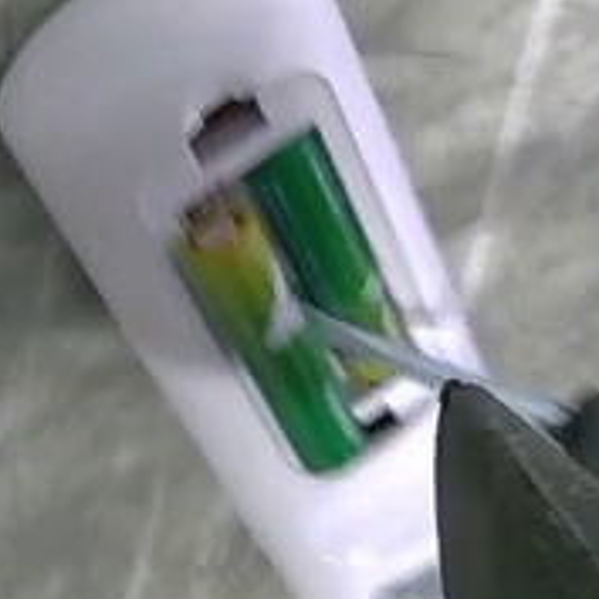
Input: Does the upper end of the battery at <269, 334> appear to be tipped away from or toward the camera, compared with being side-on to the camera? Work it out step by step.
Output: Ends: upper <195, 205>; lower <345, 464>
Axis, lower to upper (right, down, forward): [-0.42, -0.75, -0.51]
Result: Toward the camera
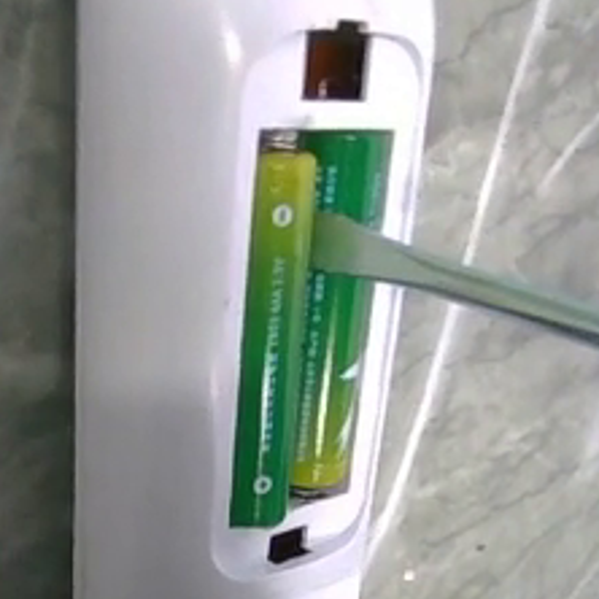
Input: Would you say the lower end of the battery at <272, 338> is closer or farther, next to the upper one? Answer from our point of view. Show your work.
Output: Ends: lower <255, 529>; upper <290, 133>
Axis, upper to lower (right, down, forward): [-0.09, 0.98, 0.20]
Result: Farther
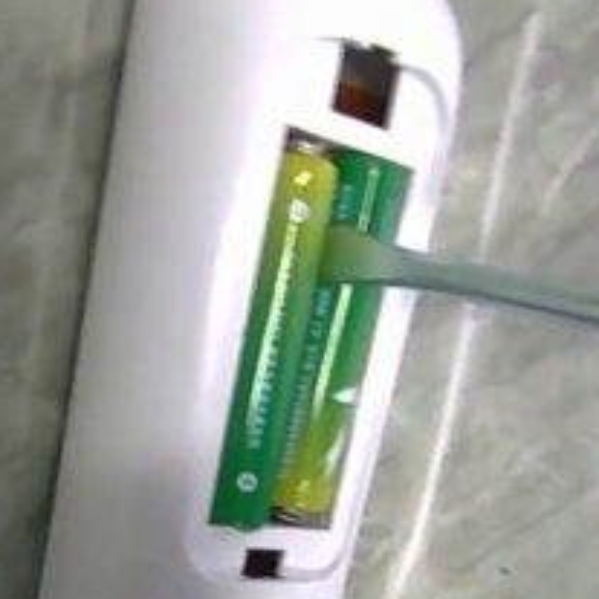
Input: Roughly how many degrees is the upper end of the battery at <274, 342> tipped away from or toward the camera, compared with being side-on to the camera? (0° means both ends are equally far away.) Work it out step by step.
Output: Ends: upper <314, 137>; lower <238, 529>
Axis, lower to upper (right, down, forward): [0.19, -0.98, -0.04]
Result: Toward the camera by 4°
